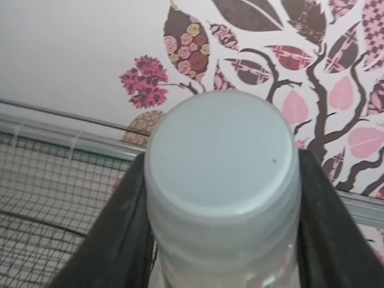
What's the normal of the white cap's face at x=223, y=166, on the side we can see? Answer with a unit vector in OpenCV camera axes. (-0.09, -0.55, -0.83)
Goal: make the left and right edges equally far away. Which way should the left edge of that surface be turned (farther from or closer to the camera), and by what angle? turn it 2° closer to the camera
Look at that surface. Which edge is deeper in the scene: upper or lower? upper
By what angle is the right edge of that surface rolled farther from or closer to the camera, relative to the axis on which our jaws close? 2° closer
